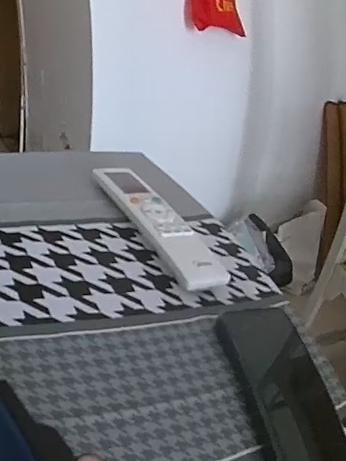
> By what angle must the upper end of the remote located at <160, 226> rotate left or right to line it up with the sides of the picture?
turn it 39 degrees right
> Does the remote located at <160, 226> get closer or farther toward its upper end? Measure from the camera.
farther
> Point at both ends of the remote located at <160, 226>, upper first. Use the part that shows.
<101, 160> and <212, 298>
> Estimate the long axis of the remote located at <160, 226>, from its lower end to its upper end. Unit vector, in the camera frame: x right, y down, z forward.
x=-0.49, y=-0.53, z=0.70
